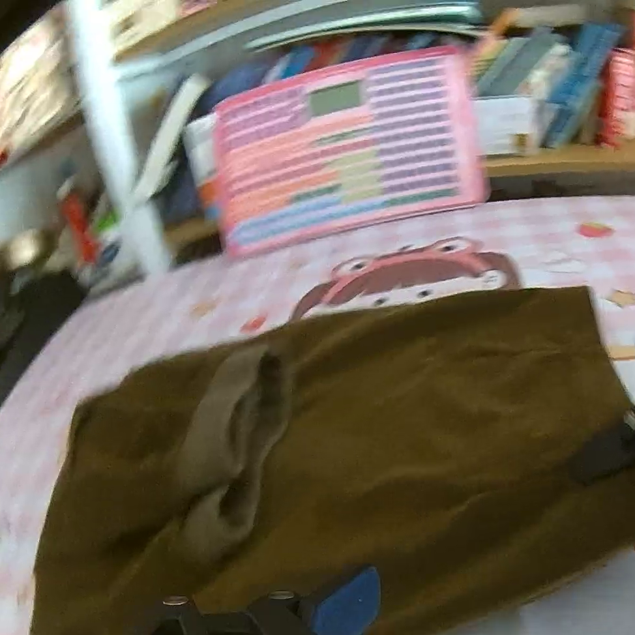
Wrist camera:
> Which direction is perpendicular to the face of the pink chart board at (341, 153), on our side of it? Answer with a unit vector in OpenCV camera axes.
(-0.23, 0.09, -0.97)
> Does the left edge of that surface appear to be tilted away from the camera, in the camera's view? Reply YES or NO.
YES
